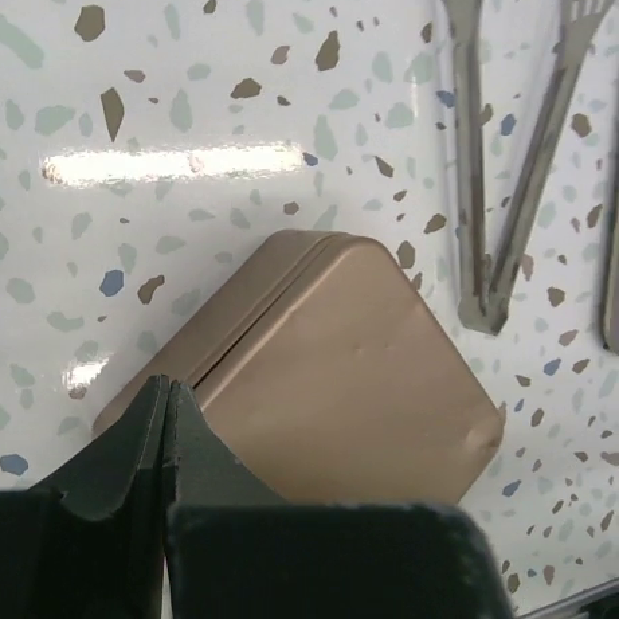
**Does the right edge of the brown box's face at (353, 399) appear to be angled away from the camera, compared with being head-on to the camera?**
yes

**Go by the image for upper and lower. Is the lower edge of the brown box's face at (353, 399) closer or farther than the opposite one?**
farther

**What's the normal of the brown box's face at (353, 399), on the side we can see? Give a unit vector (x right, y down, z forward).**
x=0.54, y=0.20, z=-0.82

